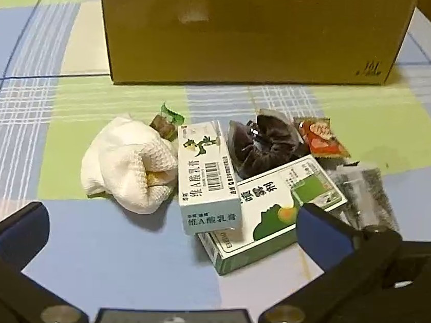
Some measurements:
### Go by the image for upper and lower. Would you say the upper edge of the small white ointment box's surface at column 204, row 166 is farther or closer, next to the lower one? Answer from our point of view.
farther

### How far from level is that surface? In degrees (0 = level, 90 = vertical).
25 degrees

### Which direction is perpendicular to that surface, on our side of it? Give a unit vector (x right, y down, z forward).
[-0.10, -0.86, -0.50]

